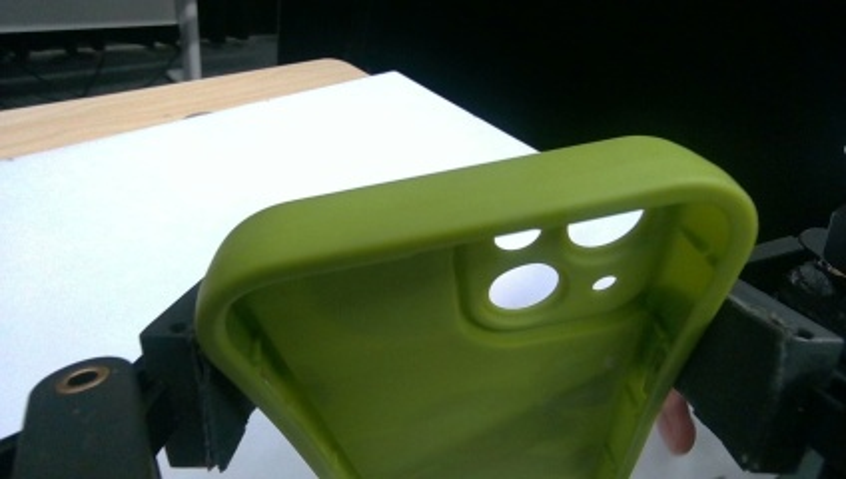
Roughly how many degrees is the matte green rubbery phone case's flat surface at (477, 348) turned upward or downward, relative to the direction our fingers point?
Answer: Down by 17°
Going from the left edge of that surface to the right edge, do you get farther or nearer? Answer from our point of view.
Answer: Farther
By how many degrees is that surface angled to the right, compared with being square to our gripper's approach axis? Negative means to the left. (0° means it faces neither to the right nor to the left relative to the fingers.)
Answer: 8
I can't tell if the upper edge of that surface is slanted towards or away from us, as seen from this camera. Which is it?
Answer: Towards
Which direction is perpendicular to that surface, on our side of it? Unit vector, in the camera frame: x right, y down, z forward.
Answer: (0.14, 0.56, -0.82)
